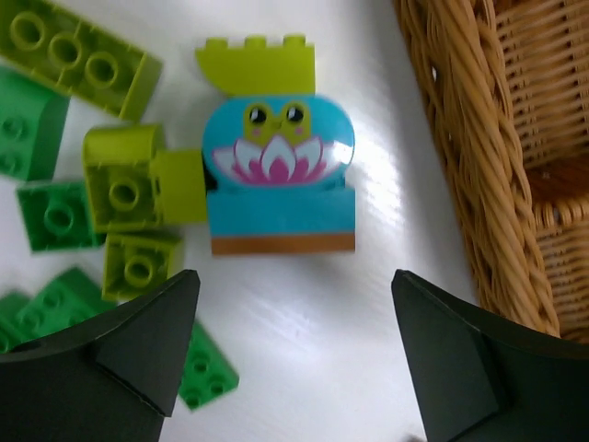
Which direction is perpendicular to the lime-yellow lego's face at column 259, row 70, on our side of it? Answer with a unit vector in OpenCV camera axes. (-0.04, 0.22, -0.97)
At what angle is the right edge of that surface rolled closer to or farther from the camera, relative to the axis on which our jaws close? 2 degrees closer to the camera.
